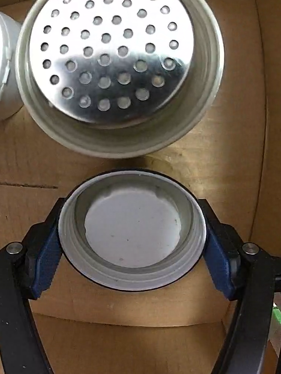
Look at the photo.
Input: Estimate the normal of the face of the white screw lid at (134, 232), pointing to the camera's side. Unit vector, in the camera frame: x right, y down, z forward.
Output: (0.03, 0.28, -0.96)
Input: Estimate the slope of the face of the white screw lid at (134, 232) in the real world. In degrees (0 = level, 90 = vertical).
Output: 4 degrees
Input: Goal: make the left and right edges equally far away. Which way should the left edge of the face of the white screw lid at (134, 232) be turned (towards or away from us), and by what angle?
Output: 0 degrees
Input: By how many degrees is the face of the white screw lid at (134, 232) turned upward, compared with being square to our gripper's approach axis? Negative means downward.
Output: 10
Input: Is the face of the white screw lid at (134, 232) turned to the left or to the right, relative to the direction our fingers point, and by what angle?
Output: 1 degree left
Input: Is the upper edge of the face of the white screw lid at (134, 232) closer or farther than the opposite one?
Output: Closer
